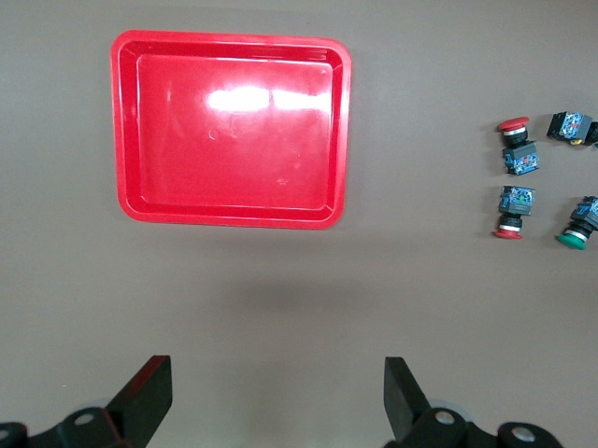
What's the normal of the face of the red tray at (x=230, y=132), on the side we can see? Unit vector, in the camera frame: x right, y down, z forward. x=-0.01, y=0.19, z=-0.98
